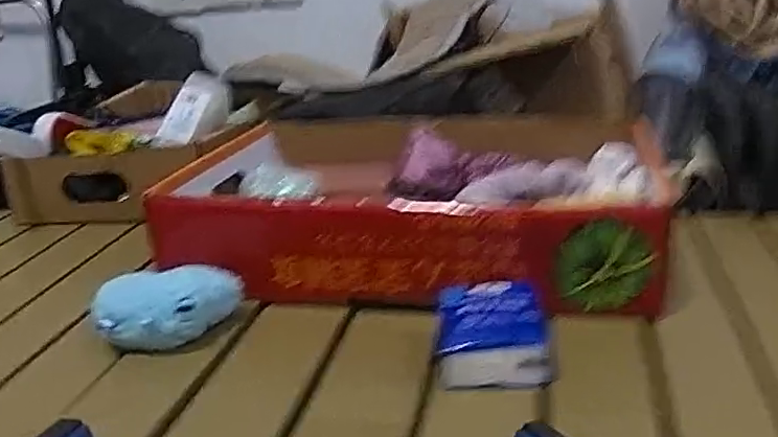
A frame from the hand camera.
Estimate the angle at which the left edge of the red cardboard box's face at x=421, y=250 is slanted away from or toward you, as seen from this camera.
away by 11 degrees
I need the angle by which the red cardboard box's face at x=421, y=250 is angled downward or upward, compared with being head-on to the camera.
down by 23 degrees
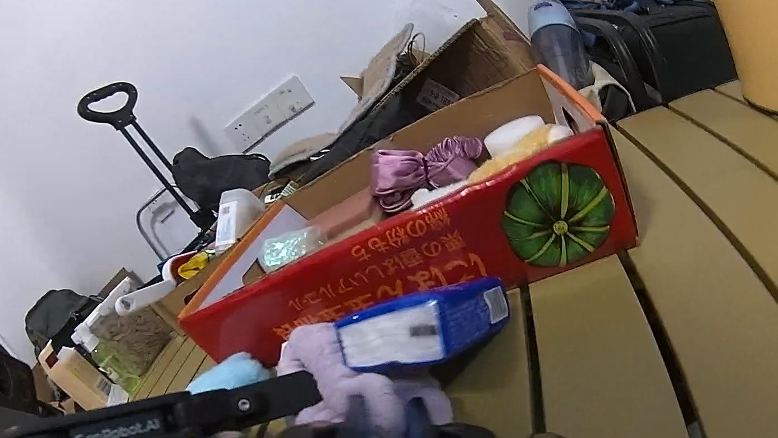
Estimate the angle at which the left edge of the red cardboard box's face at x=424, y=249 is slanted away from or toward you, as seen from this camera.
away by 8 degrees
